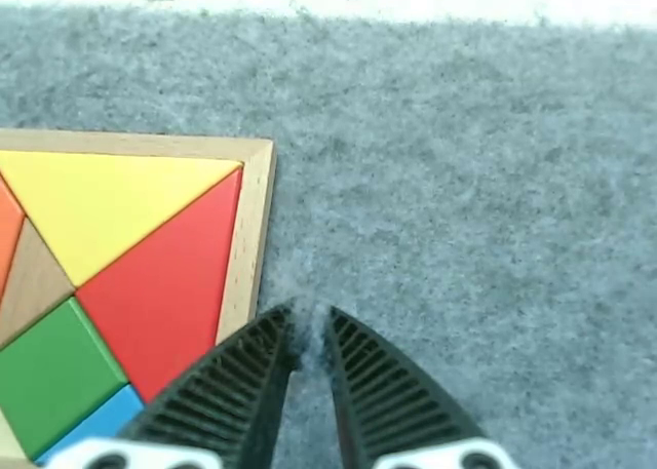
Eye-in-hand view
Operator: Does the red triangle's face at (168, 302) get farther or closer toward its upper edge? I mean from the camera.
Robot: Farther.
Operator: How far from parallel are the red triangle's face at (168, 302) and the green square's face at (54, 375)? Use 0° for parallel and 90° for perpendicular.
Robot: 1°.
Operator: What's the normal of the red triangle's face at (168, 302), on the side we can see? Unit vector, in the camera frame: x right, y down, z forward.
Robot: [-0.05, -0.30, -0.95]
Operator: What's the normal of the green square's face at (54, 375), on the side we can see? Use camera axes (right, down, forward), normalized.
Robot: [-0.07, -0.30, -0.95]
